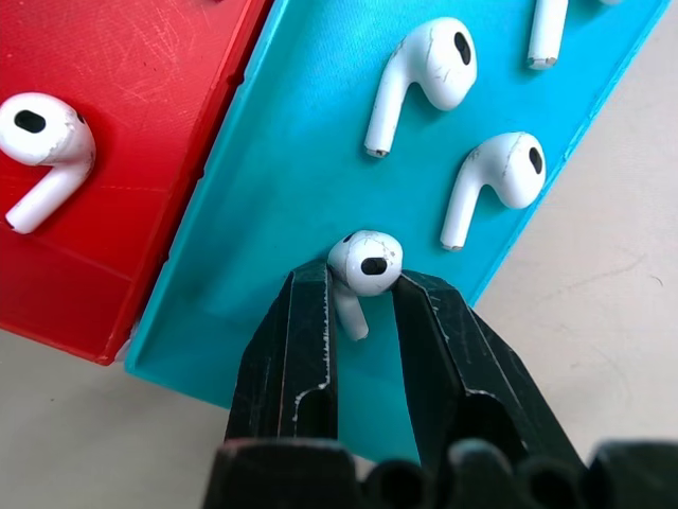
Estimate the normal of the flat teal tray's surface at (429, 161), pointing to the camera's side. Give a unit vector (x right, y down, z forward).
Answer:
(0.17, 0.31, -0.94)
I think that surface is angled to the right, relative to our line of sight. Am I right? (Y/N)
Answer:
Y
